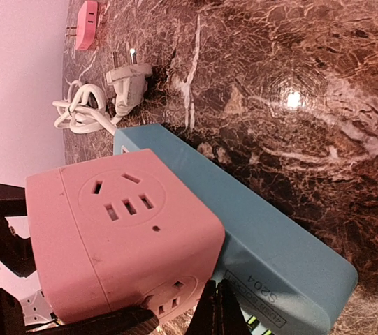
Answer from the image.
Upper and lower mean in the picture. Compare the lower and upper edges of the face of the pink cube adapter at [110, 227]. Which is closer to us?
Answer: lower
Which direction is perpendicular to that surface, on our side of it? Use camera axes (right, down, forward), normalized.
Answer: (0.13, -0.83, -0.55)
